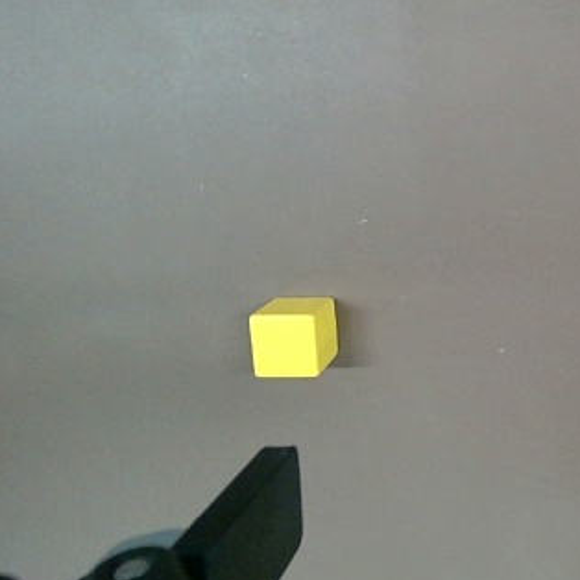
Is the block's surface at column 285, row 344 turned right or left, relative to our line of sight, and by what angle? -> 21° left
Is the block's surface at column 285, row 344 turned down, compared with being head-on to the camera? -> Yes
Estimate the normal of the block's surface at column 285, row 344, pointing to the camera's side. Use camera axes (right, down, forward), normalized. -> (-0.34, 0.19, -0.92)
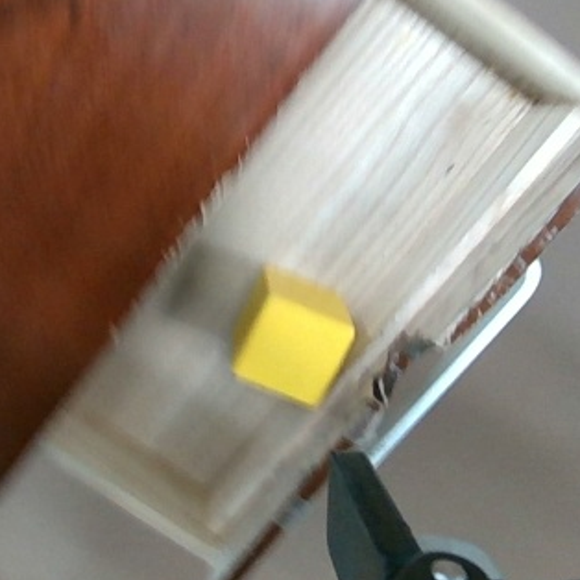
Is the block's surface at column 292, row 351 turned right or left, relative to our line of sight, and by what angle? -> 7° right
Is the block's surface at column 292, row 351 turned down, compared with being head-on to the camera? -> Yes
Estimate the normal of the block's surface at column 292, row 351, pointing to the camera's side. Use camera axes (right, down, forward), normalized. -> (0.11, 0.36, -0.92)
